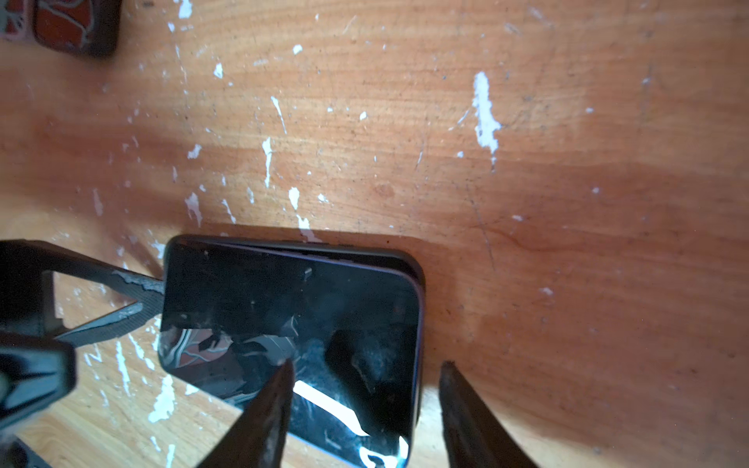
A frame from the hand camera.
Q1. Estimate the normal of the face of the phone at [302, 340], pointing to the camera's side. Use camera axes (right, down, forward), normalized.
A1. (-0.34, 0.05, -0.94)

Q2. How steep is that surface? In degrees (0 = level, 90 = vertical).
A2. 2°

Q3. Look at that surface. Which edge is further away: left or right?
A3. The left edge

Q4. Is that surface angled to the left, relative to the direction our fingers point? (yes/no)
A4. Yes

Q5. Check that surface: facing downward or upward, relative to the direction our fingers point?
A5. Upward

